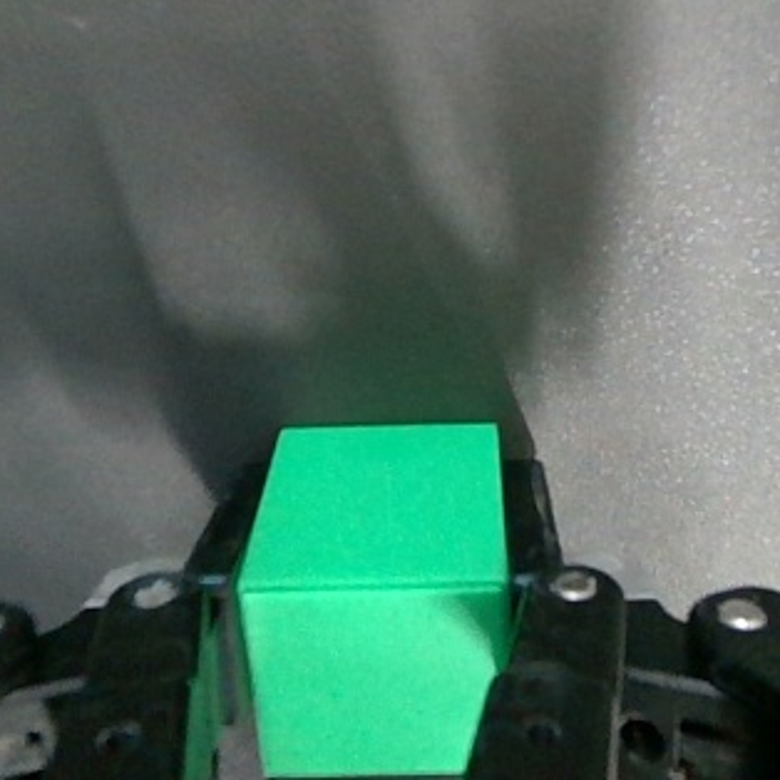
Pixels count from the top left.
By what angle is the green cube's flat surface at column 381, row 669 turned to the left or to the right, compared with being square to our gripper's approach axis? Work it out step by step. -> Normal (right, down, forward): (-0.03, 0.52, -0.85)
Fingers: (0.06, -0.28, 0.96)
Result: 2° right
